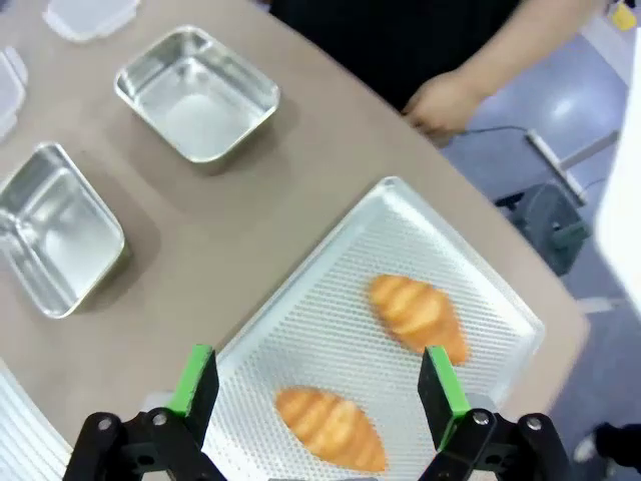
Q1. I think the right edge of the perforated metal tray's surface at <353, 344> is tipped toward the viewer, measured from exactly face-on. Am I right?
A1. No

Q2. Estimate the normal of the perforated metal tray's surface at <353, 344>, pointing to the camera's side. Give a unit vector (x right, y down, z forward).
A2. (0.16, -0.21, -0.96)

